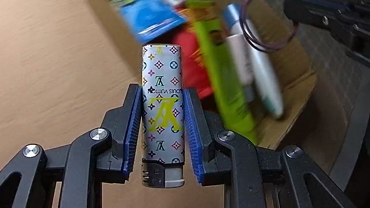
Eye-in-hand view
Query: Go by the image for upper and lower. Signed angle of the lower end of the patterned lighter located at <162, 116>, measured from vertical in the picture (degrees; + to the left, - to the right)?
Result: -1
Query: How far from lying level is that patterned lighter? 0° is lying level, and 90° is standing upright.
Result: 9 deg
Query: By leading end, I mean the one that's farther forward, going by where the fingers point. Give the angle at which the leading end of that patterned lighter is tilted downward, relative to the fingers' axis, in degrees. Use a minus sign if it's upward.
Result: -51
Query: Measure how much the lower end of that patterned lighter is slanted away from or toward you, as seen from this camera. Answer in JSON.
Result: {"direction": "toward", "degrees": 3}
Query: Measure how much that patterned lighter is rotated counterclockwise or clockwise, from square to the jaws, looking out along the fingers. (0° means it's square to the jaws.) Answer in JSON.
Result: {"direction": "CCW", "degrees": 2}
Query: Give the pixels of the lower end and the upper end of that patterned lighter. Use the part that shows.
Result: <164, 187> and <161, 44>
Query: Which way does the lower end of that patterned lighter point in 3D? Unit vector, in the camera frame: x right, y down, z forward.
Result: x=0.05, y=0.99, z=-0.10
